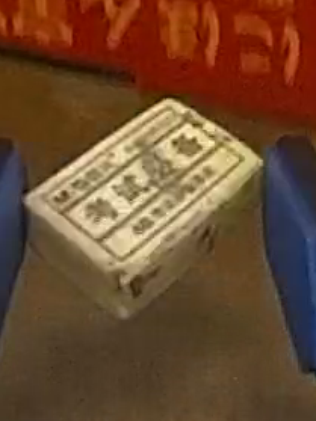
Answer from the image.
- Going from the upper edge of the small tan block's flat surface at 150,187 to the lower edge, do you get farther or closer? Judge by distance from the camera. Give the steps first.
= Normal (right, down, forward): [0.11, -0.67, -0.74]
Result: Closer.
